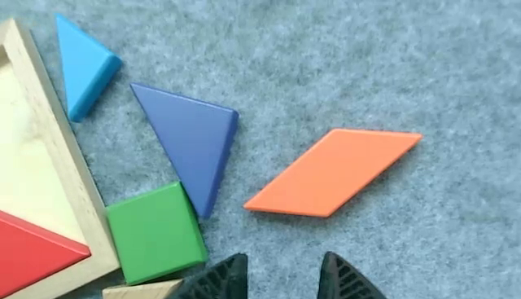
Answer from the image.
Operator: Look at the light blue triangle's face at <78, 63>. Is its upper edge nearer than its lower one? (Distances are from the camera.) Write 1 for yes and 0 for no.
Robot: 0
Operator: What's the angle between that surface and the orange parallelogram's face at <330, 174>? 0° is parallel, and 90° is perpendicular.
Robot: 0°
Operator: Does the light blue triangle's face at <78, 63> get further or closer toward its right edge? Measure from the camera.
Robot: closer
